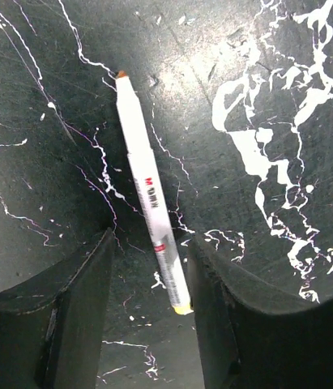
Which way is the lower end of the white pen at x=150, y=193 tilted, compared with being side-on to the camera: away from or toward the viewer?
away
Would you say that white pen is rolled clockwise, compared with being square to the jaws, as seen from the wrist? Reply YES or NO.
NO
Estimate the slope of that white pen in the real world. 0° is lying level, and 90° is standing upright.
2 deg
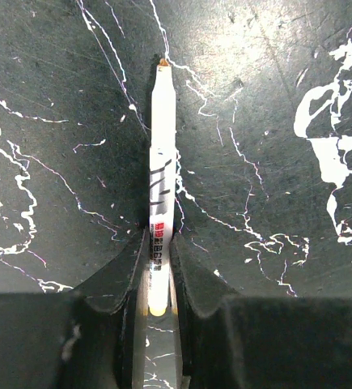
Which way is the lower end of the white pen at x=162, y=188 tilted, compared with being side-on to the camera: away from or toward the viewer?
away
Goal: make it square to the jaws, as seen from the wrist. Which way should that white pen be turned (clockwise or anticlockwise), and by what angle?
turn it 2 deg anticlockwise
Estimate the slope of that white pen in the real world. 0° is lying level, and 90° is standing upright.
5 deg
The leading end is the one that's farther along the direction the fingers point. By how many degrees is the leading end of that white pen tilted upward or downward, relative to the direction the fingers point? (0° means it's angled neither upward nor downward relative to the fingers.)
72 deg up
